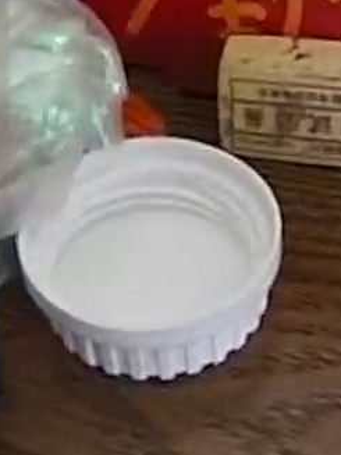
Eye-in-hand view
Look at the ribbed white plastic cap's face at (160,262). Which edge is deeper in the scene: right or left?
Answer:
Left.
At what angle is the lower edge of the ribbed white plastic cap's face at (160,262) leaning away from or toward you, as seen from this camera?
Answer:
33 degrees toward.
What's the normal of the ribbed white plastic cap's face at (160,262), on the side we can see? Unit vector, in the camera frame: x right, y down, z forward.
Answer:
x=-0.12, y=-0.57, z=-0.81
